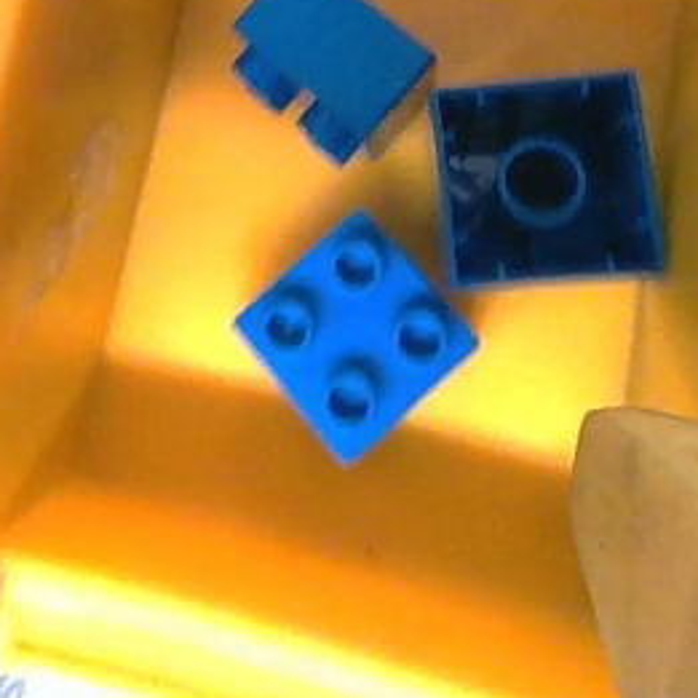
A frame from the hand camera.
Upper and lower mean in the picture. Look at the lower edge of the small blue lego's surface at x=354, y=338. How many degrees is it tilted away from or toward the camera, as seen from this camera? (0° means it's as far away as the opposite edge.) 1 deg toward
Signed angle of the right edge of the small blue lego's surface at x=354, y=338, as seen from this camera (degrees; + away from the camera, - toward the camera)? -1
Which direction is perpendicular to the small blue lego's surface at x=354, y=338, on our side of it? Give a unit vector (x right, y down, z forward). x=-0.03, y=0.00, z=-1.00
